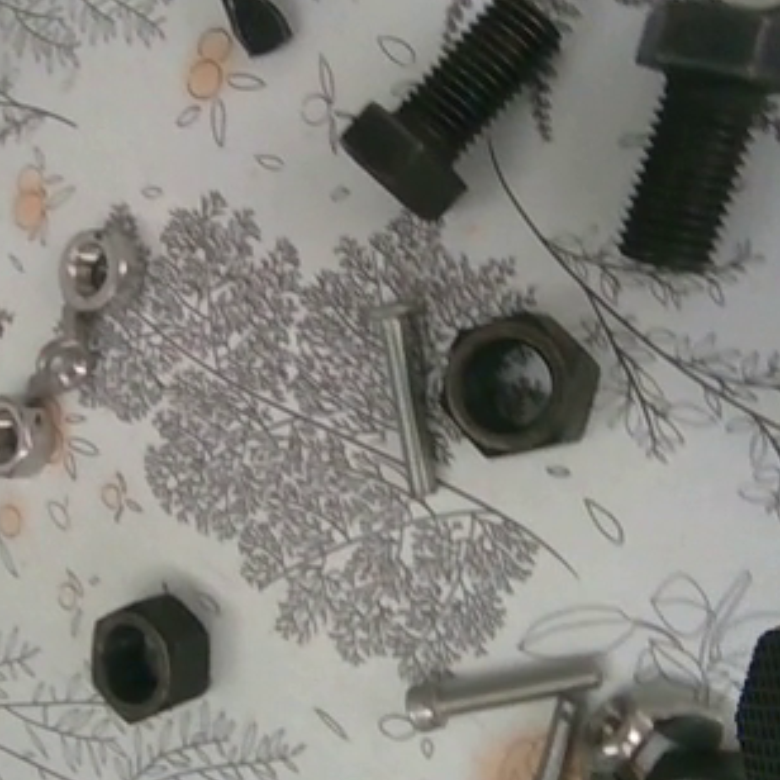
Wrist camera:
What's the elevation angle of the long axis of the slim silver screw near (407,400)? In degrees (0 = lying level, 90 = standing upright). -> 5°
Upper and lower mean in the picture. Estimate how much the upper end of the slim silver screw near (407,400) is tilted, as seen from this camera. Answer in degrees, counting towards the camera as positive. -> 1
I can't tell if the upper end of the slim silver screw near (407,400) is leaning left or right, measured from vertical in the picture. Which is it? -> left
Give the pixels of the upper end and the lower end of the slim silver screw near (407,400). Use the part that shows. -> (388,304) and (426,498)
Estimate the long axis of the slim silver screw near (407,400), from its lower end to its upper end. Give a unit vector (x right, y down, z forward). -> (-0.18, -0.98, 0.00)
